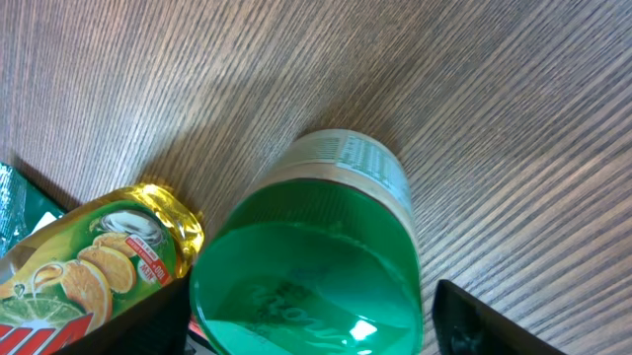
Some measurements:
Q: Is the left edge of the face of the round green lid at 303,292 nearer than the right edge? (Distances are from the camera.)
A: no
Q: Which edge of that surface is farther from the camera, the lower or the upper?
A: the lower edge
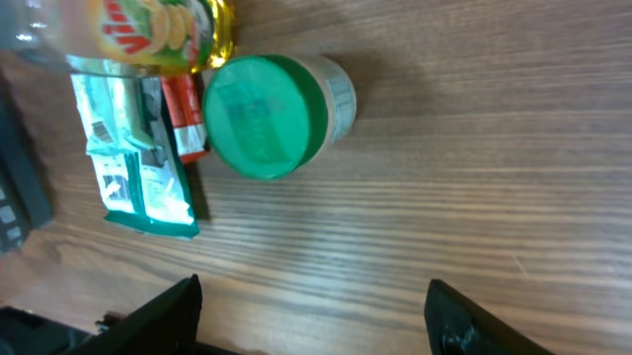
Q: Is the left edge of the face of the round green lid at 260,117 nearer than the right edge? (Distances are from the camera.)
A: no
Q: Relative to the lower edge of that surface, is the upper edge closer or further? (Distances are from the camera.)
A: closer
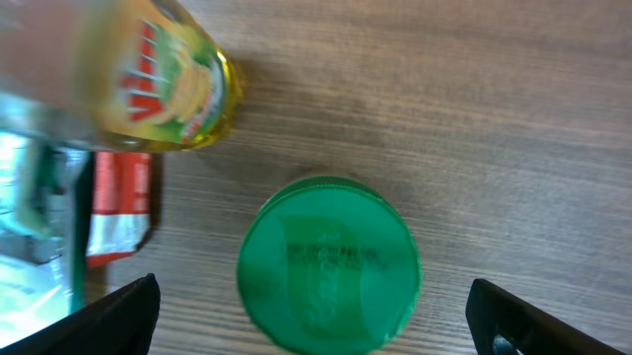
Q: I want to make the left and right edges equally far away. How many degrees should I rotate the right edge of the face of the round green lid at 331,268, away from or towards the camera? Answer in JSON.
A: {"turn": "towards", "degrees": 2}
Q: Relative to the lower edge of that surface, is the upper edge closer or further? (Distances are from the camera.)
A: closer
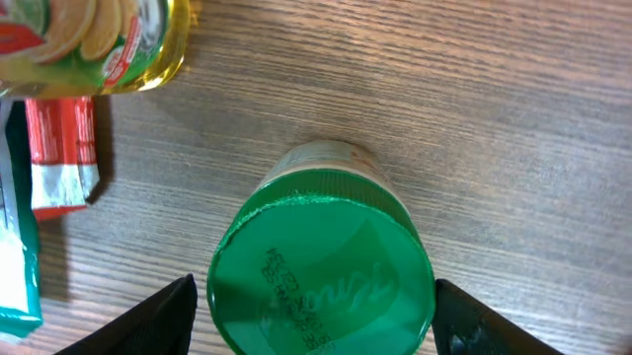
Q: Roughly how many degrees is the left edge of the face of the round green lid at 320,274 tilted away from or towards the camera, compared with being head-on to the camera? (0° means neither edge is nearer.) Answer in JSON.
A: {"direction": "away", "degrees": 1}
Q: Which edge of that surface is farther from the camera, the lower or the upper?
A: the lower edge
